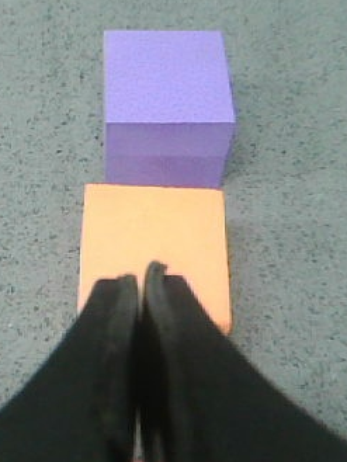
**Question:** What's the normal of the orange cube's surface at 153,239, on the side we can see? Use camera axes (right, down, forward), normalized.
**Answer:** [0.06, -0.48, -0.87]

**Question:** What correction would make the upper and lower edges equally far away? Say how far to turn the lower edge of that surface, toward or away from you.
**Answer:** turn it 28° away from me

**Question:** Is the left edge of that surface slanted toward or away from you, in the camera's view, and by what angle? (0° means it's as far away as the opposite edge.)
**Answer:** 3° toward

